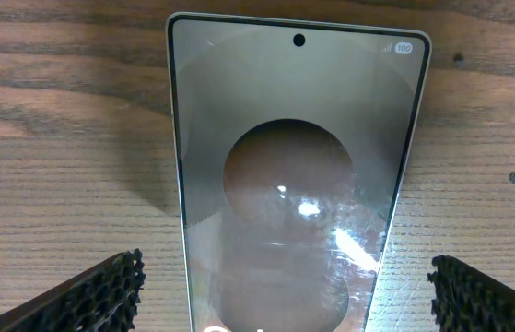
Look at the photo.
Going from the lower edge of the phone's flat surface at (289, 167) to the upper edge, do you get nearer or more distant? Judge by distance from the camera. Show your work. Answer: Normal (right, down, forward): [-0.09, 0.35, -0.93]
Result: Nearer.
